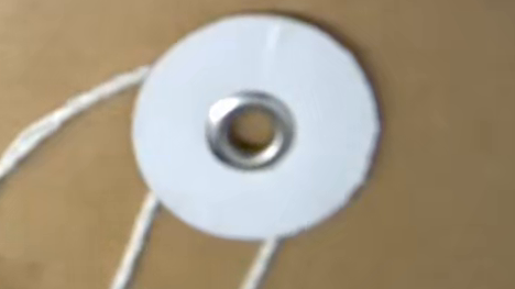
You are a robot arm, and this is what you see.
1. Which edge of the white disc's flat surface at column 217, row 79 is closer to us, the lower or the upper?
upper
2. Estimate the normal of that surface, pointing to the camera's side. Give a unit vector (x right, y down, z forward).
x=0.03, y=0.45, z=-0.89
